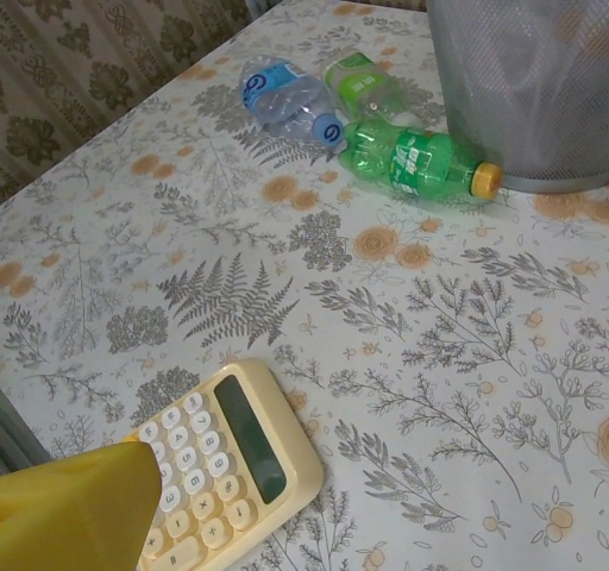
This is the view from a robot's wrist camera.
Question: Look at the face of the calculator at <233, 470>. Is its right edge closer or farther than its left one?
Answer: Closer

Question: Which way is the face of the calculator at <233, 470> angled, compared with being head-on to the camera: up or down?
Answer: Up

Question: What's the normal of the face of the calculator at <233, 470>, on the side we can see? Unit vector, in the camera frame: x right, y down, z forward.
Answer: [-0.29, -0.58, -0.76]

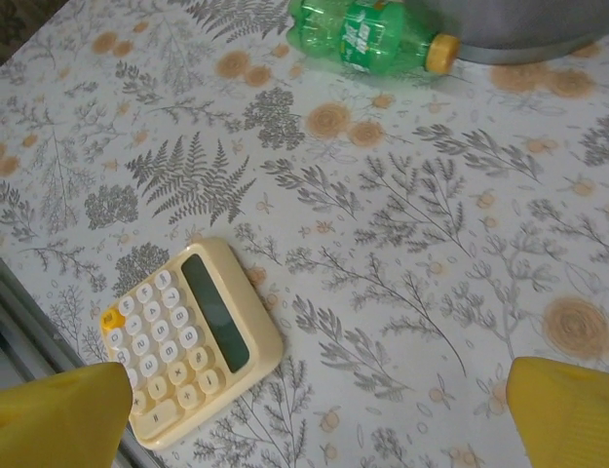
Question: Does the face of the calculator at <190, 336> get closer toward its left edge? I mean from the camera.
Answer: No

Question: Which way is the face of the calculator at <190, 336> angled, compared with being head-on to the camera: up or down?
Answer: Up

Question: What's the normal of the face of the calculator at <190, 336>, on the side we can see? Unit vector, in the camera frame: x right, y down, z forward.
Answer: [-0.27, -0.37, -0.89]

